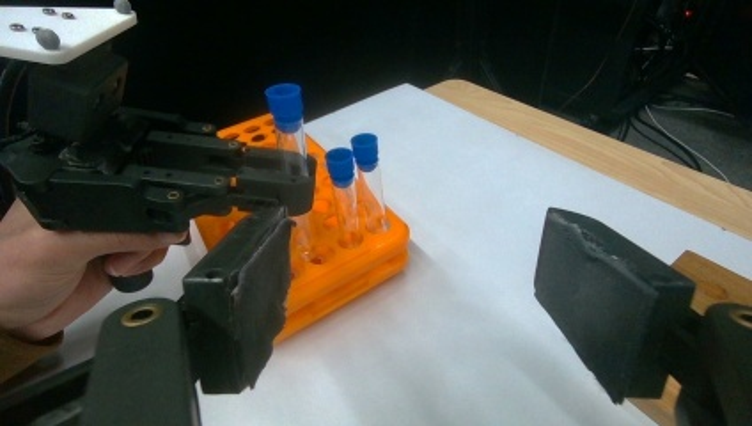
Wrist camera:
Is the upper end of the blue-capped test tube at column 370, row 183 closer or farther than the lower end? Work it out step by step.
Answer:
Ends: upper column 362, row 133; lower column 377, row 232
Axis, lower to upper (right, down, forward): (-0.10, -0.69, -0.72)
Result: closer
